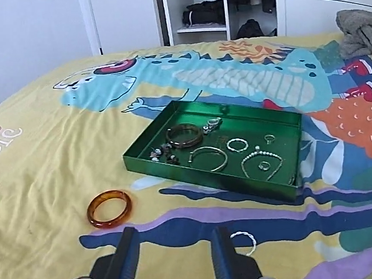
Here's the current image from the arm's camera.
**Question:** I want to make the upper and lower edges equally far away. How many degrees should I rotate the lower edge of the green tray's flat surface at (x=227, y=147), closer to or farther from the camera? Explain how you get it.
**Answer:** Normal (right, down, forward): (-0.12, -0.82, -0.57)
Result: Turn it 53 degrees farther from the camera

